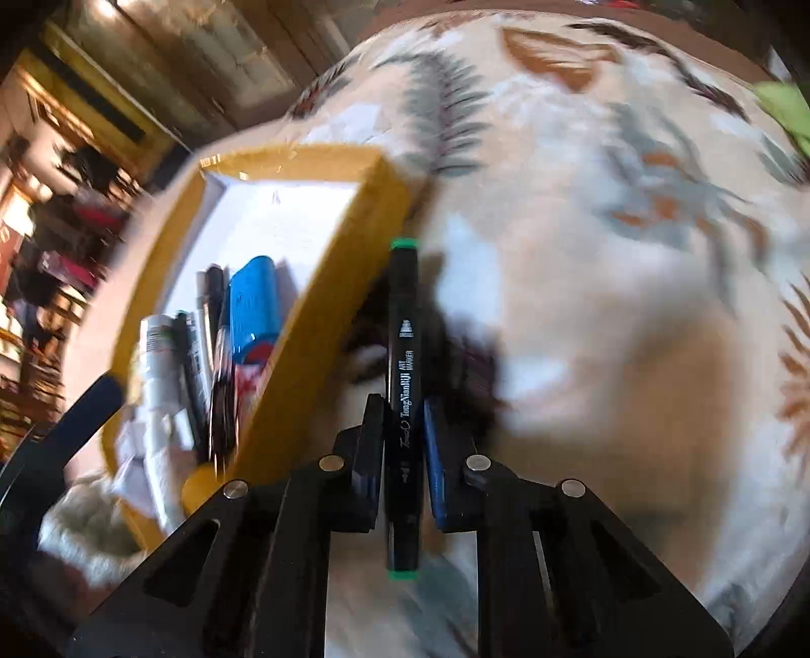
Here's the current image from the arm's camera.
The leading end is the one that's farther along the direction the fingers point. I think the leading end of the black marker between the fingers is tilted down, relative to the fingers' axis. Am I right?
no
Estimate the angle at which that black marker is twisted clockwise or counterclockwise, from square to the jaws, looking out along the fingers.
1° counterclockwise
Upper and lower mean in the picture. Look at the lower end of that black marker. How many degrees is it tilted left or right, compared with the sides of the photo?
0°
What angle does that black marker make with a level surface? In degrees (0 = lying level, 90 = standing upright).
0°
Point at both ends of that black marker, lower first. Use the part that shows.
column 405, row 578 and column 403, row 238
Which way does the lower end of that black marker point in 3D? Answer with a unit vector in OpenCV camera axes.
x=0.01, y=0.96, z=-0.27
